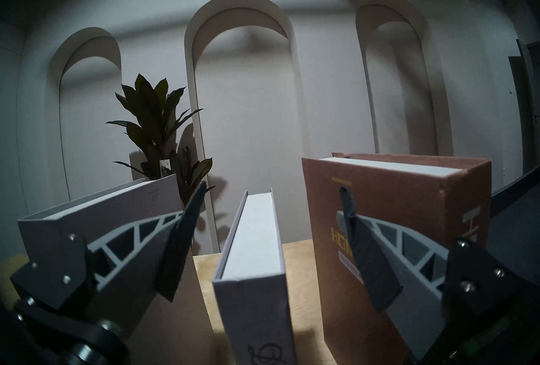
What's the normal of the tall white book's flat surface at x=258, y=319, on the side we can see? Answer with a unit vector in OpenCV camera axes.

(0.03, 0.20, -0.98)

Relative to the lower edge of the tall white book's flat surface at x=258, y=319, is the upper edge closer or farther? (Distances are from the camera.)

closer

